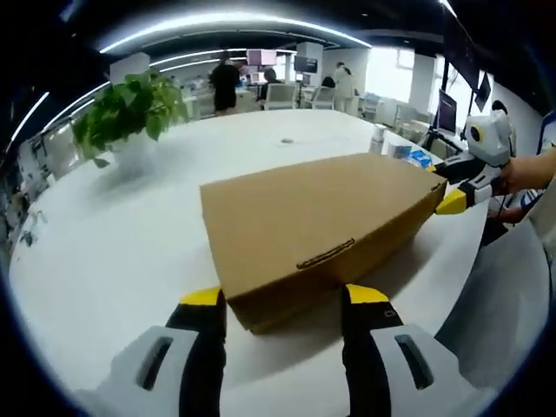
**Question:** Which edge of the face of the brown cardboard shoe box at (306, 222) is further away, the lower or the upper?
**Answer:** The upper edge.

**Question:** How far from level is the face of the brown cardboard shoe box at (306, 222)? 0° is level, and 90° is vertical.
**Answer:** 7 deg.

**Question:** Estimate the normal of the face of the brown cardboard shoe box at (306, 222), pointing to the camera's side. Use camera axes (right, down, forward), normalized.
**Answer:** x=-0.06, y=-0.83, z=-0.56

